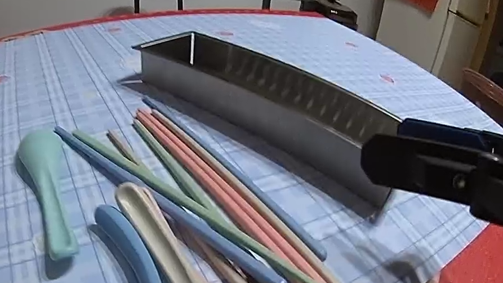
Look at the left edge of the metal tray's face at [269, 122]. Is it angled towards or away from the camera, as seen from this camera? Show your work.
Normal (right, down, forward): x=-0.58, y=0.48, z=-0.66
Result: Away
